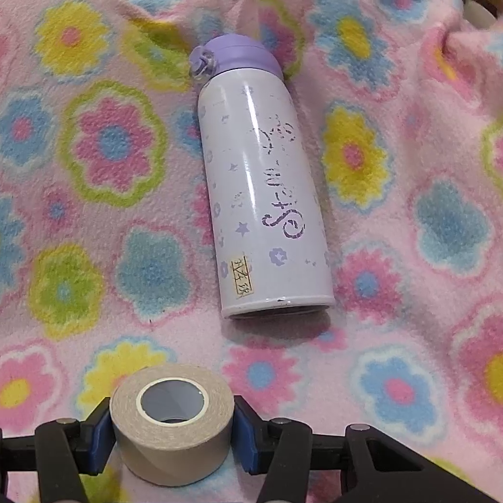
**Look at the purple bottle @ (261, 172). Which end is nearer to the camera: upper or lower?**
lower

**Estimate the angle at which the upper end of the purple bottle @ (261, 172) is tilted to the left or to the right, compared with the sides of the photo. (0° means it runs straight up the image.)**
12 deg left

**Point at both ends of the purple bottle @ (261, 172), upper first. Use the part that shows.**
(226, 34) and (283, 314)

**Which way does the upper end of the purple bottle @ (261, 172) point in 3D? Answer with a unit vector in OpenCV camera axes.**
(-0.12, -0.95, 0.28)

